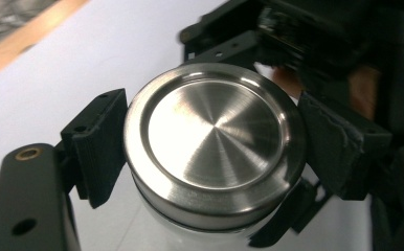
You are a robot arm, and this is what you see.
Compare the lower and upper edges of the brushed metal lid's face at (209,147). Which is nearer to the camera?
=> Lower
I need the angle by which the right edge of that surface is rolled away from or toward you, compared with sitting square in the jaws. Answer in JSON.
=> {"direction": "away", "degrees": 1}
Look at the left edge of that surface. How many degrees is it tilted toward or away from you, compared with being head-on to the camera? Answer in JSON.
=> {"direction": "toward", "degrees": 4}
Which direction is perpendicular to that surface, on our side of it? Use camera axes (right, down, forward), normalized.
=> x=0.04, y=-0.48, z=-0.88
